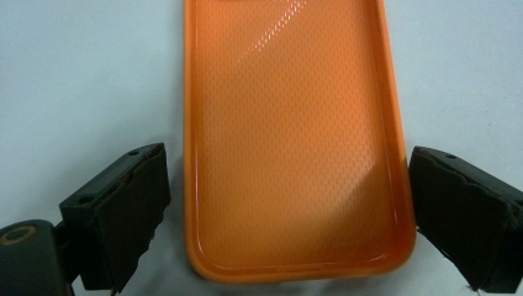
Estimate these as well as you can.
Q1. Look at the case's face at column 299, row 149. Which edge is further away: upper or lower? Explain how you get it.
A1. Normal (right, down, forward): (0.01, -0.18, -0.98)
Result: upper

